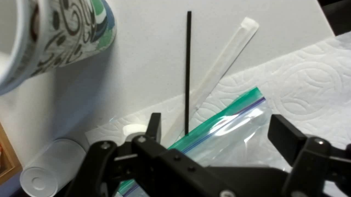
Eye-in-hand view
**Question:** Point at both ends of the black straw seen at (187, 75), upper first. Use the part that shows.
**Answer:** (189, 11) and (186, 134)

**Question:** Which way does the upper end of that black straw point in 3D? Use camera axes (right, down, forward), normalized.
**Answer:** x=0.01, y=-0.97, z=-0.24

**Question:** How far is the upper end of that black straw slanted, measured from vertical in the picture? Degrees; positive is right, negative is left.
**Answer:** 1

